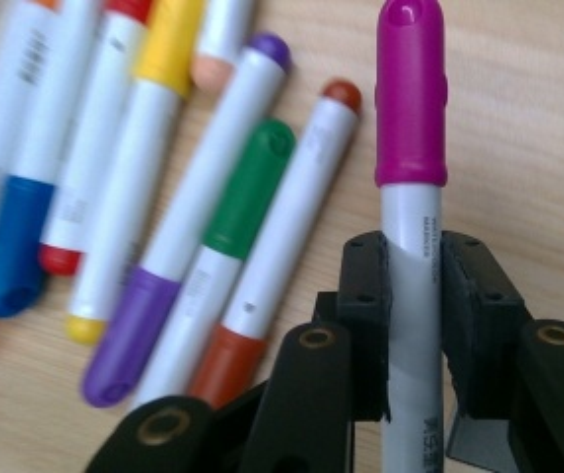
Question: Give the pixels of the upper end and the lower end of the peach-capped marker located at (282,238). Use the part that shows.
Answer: (347,81) and (213,406)

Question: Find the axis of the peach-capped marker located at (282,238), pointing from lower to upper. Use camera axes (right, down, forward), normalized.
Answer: [0.38, -0.93, 0.00]

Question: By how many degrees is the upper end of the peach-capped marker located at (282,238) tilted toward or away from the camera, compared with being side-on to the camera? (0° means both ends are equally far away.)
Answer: 0 degrees.

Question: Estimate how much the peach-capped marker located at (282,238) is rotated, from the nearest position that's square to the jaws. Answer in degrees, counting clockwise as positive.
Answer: 23

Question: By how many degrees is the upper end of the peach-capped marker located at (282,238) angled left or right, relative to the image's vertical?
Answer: 23 degrees right.

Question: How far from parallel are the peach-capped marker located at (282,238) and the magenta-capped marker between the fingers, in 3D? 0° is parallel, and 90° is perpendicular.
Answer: 21 degrees.

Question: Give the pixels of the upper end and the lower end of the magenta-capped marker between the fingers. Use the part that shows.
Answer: (416,0) and (411,186)

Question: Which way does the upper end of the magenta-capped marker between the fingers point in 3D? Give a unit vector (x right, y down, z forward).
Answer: [0.02, -1.00, -0.03]

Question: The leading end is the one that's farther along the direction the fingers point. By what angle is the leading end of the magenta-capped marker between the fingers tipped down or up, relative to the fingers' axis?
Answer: 73 degrees up.

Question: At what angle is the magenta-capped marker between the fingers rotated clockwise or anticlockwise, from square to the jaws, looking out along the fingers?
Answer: 1 degree clockwise.

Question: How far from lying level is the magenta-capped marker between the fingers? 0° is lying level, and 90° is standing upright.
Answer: 6 degrees.

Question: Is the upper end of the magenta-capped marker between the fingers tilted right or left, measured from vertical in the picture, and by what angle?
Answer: 1 degree right.

